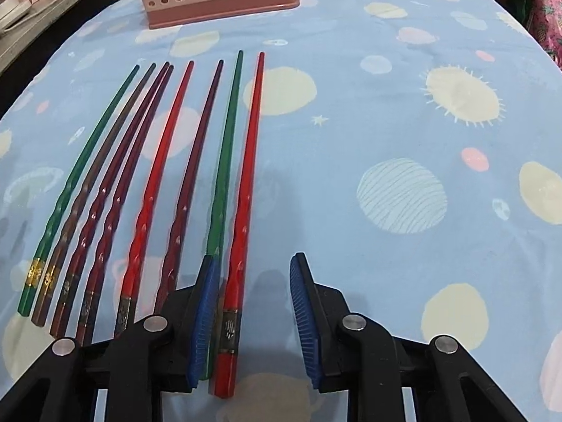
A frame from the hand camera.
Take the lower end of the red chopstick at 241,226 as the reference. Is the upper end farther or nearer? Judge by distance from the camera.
farther
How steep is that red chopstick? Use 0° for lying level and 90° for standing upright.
0°
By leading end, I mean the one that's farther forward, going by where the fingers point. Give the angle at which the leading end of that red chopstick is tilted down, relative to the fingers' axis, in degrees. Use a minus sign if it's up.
-41
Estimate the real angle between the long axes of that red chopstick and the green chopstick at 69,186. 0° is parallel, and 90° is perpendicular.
3°
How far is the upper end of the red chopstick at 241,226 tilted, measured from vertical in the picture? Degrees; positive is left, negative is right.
-6
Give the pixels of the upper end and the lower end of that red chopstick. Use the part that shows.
262,52 and 223,398
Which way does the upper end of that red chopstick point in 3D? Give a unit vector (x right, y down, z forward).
(0.03, -0.86, 0.50)
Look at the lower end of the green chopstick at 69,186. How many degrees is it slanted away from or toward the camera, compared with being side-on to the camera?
27° toward the camera
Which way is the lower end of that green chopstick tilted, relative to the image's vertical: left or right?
left
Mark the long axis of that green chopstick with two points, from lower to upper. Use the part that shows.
22,316 and 138,65
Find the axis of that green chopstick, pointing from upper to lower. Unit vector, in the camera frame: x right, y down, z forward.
(-0.09, 0.87, -0.49)
